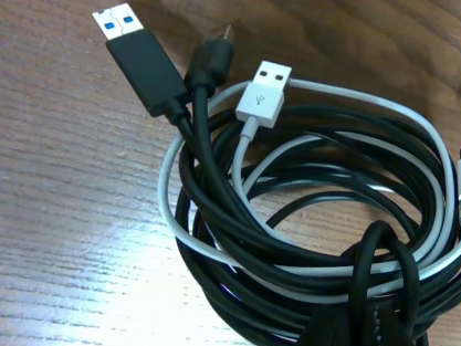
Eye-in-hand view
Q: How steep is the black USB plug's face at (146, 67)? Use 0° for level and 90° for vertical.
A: 26 degrees
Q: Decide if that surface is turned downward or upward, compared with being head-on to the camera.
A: up
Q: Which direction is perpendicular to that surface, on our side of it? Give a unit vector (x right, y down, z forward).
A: (-0.18, -0.22, -0.96)
